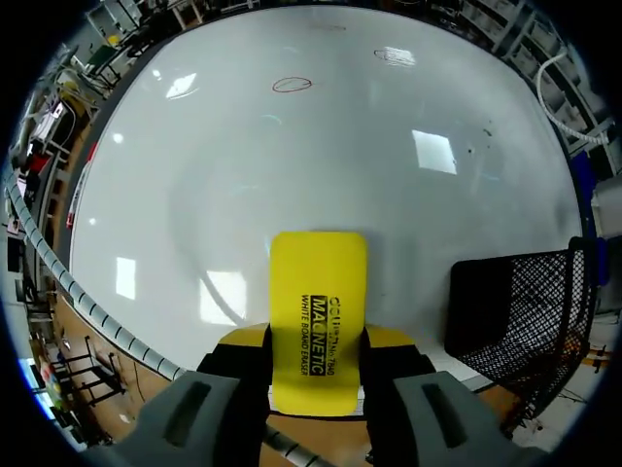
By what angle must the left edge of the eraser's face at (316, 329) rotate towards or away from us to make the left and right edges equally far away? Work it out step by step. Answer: Normal (right, down, forward): x=-0.03, y=-0.16, z=-0.99
Result: 0°.
